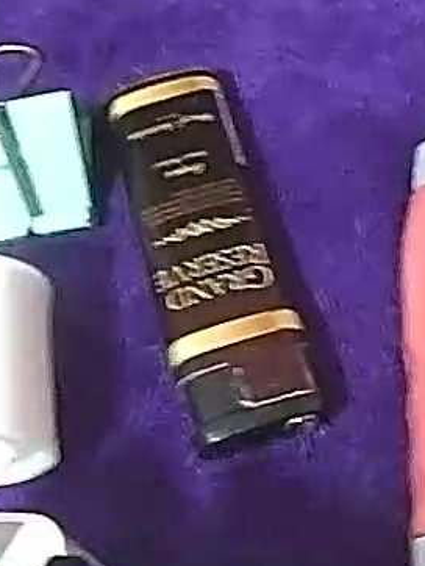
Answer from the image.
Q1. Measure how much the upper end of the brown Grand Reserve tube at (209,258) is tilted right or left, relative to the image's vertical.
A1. Left by 15 deg

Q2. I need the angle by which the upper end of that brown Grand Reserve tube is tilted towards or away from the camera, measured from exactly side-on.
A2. Away from the camera by 32 deg

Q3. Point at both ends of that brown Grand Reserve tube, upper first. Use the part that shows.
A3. (162,75) and (260,441)

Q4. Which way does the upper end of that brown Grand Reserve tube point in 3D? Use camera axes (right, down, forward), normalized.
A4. (-0.23, -0.84, 0.49)

